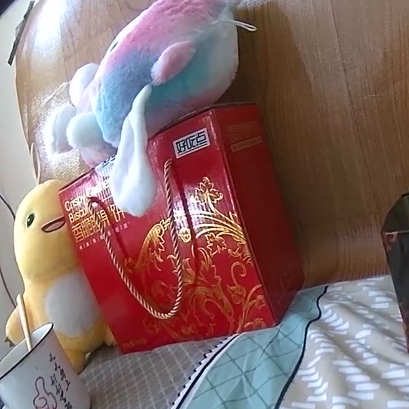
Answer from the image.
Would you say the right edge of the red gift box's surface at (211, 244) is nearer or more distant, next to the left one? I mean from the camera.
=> nearer
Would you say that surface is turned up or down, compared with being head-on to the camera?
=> down
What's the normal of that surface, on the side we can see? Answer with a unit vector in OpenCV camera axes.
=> [-0.45, 0.25, -0.86]
